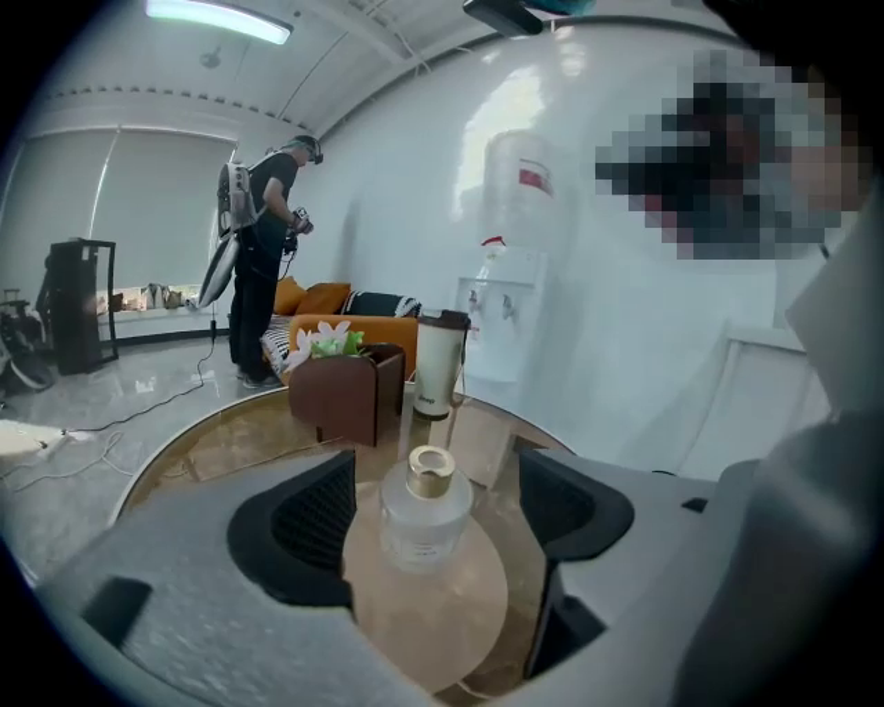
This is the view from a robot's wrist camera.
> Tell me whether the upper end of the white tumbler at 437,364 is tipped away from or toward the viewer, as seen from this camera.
Toward the viewer
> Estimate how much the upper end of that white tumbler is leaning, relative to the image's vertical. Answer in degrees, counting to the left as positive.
-8
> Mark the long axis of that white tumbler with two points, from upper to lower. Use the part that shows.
445,309 and 429,419
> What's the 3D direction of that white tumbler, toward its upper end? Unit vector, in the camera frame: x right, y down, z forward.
x=0.14, y=-0.95, z=-0.28
